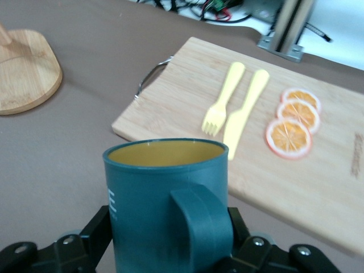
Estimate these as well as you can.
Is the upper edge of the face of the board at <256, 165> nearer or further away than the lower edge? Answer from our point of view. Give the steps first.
Normal (right, down, forward): (0.00, -0.53, -0.85)
Result: Further away
